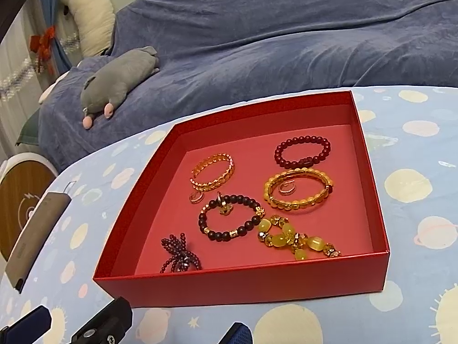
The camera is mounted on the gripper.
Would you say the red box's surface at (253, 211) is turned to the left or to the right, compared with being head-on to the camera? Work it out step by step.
Normal (right, down, forward): (-0.34, -0.76, -0.55)
Result: left

